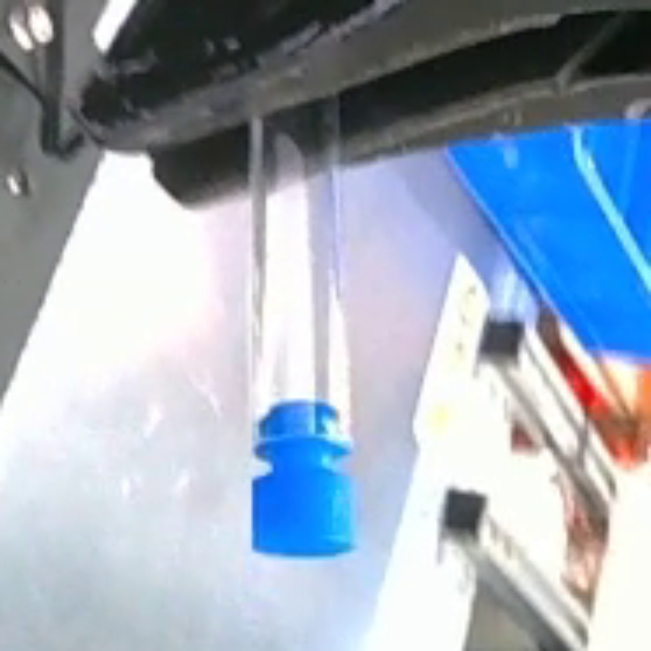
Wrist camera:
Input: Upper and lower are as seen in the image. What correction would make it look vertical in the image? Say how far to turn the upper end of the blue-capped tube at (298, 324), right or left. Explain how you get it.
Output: Ends: upper (292, 104); lower (306, 558)
Result: Turn it right by 2 degrees.
